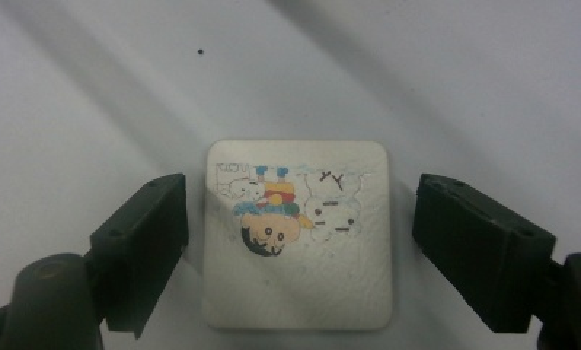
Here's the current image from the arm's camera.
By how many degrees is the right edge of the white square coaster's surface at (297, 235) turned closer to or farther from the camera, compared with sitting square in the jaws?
2° closer

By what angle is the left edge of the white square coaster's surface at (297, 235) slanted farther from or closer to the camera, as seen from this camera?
3° closer

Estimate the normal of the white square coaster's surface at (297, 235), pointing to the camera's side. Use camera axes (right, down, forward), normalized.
(0.03, -0.12, -0.99)

